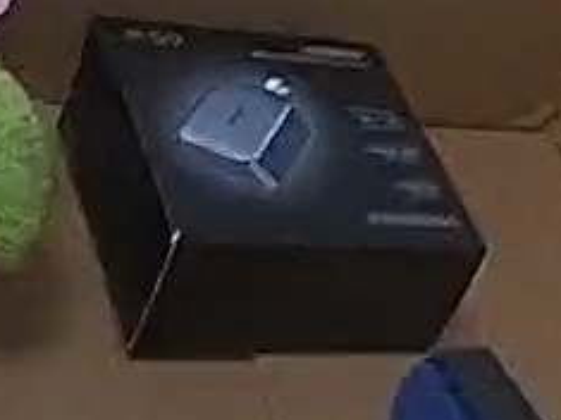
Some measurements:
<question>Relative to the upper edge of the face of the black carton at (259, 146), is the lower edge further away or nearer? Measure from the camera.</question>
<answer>Nearer</answer>
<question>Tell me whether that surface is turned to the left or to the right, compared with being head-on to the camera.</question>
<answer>Right</answer>
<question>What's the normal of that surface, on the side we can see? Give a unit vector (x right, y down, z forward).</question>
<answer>[0.34, -0.72, -0.60]</answer>
